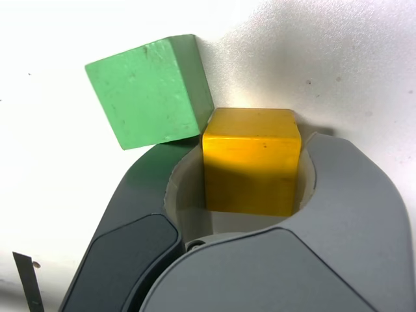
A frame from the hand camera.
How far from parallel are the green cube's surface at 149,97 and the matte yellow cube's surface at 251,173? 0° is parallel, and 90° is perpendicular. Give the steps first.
Normal (right, down, forward): (-0.19, 0.42, -0.89)
Other normal: (-0.18, 0.43, -0.88)
Result: 1 deg

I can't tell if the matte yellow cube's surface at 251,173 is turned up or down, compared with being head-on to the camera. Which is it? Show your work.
Normal (right, down, forward): (-0.18, 0.43, -0.88)
Result: down

